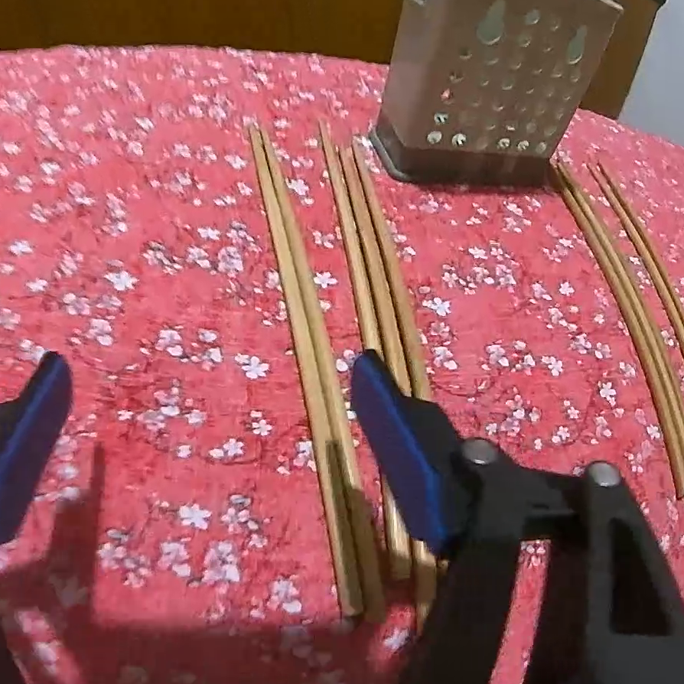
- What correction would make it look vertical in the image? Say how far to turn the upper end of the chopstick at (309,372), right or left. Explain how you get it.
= Ends: upper (252,127); lower (351,616)
Result: Turn it 11 degrees right.
